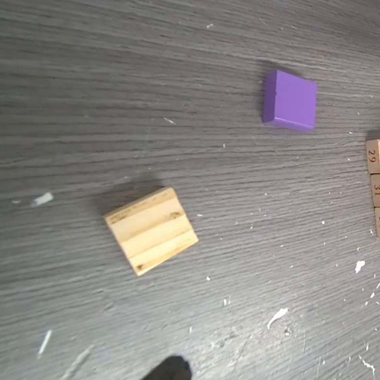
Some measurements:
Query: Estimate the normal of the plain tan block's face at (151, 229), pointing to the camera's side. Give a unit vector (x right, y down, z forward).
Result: x=0.27, y=-0.01, z=-0.96
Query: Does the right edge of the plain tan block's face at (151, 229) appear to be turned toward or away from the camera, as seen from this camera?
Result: away
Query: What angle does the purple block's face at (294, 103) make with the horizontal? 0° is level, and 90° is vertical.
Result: 1 deg
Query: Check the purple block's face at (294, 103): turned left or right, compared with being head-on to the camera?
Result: right
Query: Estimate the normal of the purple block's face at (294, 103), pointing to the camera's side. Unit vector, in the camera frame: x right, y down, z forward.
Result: x=0.27, y=0.01, z=-0.96
